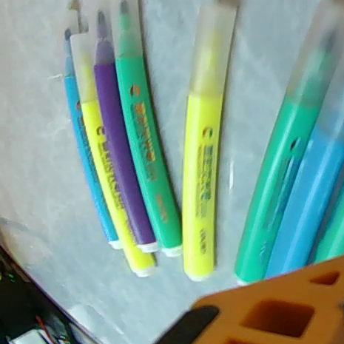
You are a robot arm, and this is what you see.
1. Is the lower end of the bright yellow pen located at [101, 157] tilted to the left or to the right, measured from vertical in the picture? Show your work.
Ends: lower [142, 277]; upper [78, 32]
Result: To the right
